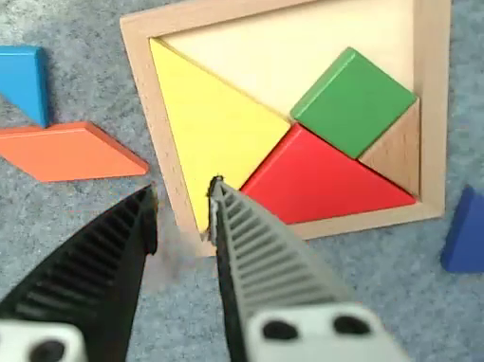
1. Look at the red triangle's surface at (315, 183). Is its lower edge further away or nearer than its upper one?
Further away.
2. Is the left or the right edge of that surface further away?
Right.
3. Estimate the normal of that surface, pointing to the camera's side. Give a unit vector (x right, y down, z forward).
[0.12, 0.54, -0.84]
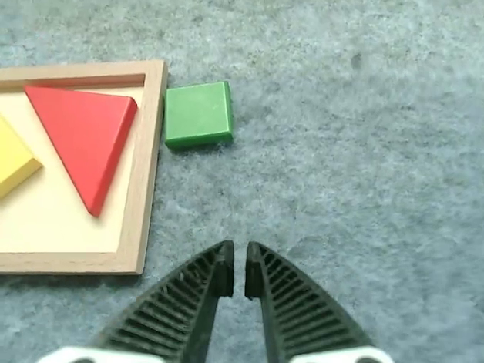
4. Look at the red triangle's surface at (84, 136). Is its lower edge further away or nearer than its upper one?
Nearer.
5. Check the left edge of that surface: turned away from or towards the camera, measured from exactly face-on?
Away.
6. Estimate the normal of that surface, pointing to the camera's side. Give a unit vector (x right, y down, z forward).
[-0.12, -0.38, -0.92]
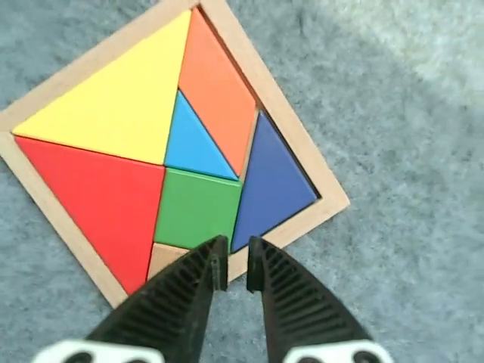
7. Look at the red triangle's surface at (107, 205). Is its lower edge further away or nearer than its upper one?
Further away.
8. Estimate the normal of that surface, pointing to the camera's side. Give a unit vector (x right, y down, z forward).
[-0.02, 0.13, -0.99]
